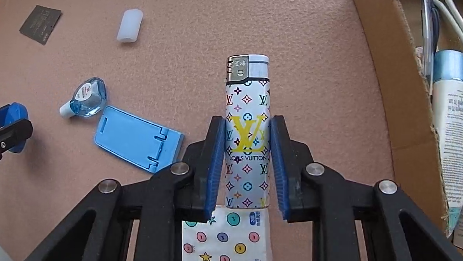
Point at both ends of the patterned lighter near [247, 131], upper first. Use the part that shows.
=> [251, 54] and [242, 208]
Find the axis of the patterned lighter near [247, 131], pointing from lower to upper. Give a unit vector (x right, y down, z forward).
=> (0.06, -1.00, -0.04)
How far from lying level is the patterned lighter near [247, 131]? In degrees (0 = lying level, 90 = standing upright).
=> 11 deg
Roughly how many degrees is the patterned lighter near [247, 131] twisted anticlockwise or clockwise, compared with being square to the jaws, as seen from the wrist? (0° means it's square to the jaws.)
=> 3 deg clockwise
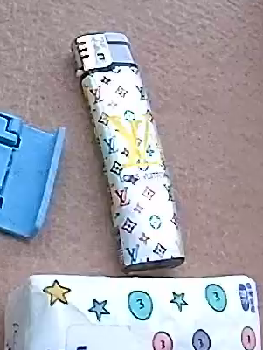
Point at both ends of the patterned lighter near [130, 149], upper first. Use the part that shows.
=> [94, 30] and [154, 271]
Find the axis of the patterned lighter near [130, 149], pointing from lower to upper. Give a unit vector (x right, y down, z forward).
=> (-0.22, -0.92, 0.33)
